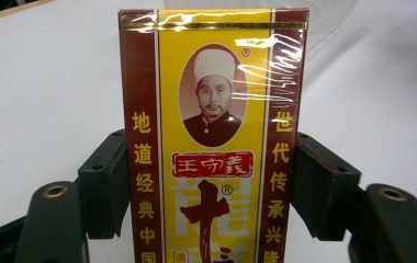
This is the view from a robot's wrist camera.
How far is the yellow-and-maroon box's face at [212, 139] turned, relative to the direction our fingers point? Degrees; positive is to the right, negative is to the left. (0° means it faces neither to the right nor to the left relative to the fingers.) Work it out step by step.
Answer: Normal (right, down, forward): (0.10, 0.18, -0.98)
Fingers: (-0.10, -0.30, 0.95)
Result: 0
